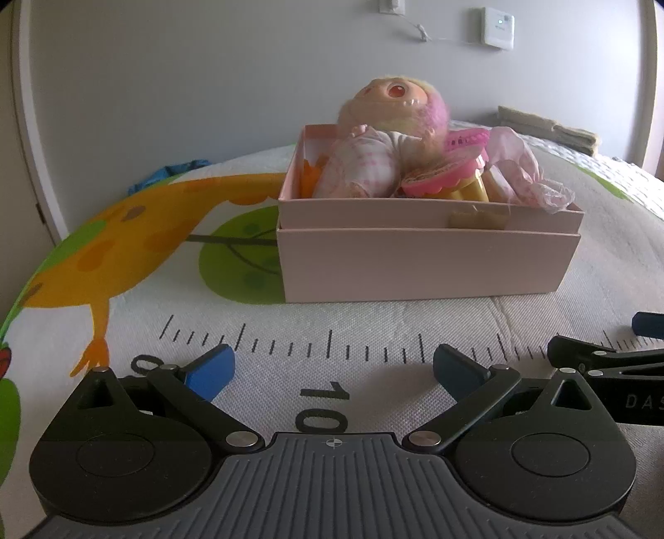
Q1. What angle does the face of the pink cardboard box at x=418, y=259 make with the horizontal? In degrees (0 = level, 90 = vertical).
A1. 90 degrees.

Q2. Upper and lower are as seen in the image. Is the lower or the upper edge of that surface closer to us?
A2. The upper edge.

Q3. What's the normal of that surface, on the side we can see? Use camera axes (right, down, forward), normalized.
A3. (0.01, 0.61, -0.79)

